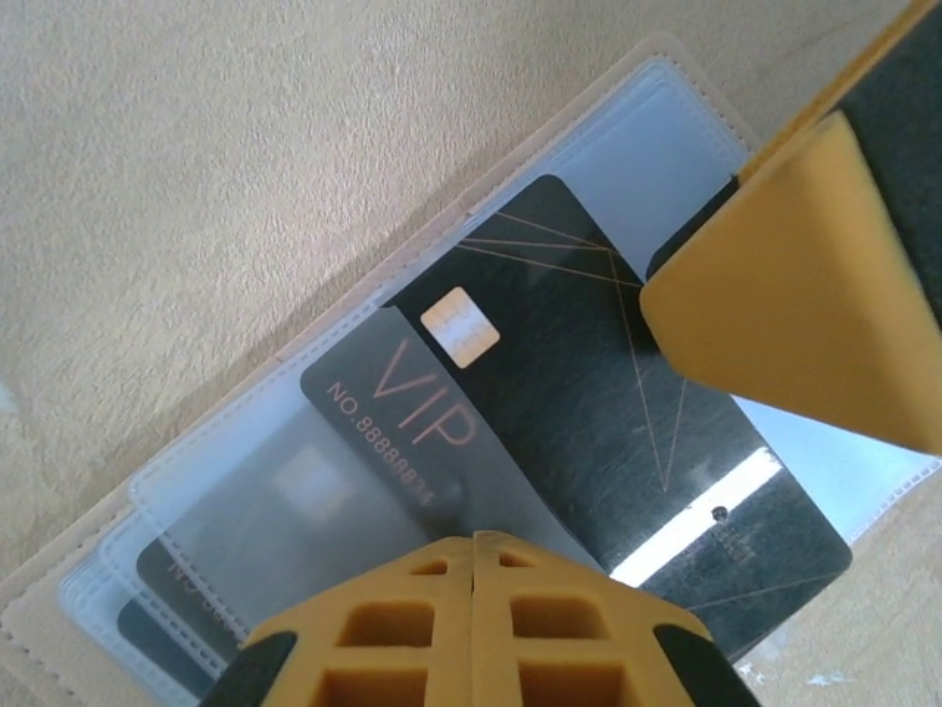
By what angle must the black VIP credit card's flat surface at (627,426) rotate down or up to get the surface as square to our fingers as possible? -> turn it 27 degrees down
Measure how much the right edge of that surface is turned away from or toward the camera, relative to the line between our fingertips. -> 6 degrees away
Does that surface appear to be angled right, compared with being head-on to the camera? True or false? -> true
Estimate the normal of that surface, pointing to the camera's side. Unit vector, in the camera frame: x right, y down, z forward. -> [0.10, -0.01, -0.99]
